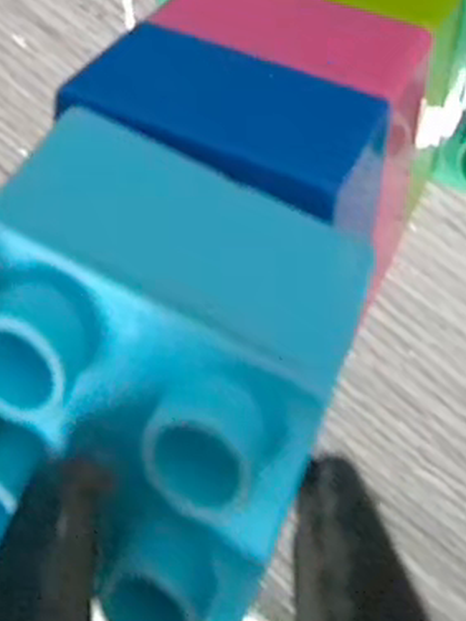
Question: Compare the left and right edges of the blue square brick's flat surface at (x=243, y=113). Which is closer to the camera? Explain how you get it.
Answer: Normal (right, down, forward): [0.11, -0.77, -0.63]
Result: The left edge

